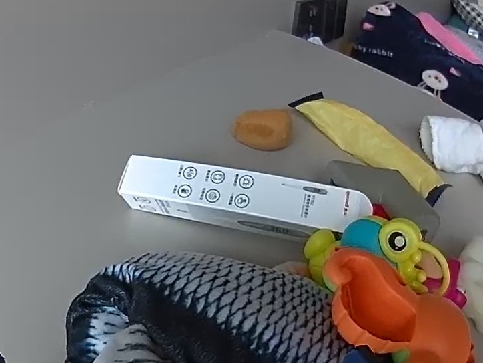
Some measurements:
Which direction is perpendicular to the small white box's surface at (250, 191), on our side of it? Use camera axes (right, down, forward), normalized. (-0.05, -0.54, -0.84)
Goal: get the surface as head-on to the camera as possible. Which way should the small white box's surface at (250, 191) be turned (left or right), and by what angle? turn it right by 2°
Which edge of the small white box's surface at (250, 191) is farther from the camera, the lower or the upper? the upper edge
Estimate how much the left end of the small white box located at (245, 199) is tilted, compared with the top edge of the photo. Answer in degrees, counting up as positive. 8
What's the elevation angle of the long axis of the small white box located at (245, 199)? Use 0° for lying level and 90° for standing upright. 7°
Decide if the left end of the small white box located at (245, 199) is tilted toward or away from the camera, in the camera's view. away from the camera
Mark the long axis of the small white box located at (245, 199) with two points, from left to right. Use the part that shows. (118, 183) and (370, 220)
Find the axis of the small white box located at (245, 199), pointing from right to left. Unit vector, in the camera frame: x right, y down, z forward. (-0.98, -0.13, 0.17)
